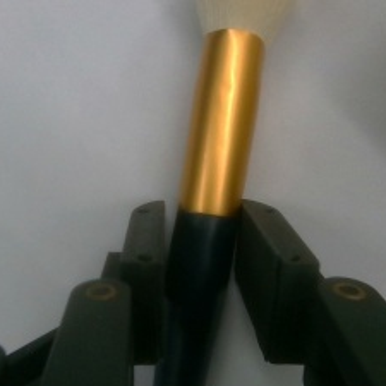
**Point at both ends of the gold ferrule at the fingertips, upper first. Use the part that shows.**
(236, 30) and (208, 214)

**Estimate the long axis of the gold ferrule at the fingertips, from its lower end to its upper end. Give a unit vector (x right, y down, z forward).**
x=0.14, y=-0.99, z=-0.04

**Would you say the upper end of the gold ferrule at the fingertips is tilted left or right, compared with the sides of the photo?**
right

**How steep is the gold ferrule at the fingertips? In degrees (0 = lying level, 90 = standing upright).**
6 deg

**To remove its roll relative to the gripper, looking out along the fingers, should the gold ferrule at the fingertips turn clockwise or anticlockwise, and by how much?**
turn it 8 deg anticlockwise

